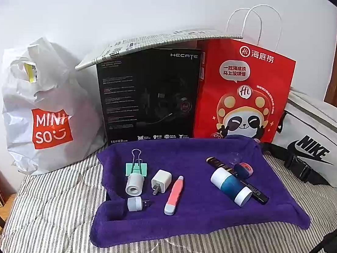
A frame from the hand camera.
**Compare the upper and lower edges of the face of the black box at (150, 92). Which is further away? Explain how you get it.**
Normal (right, down, forward): x=0.15, y=0.44, z=-0.88
Result: the lower edge

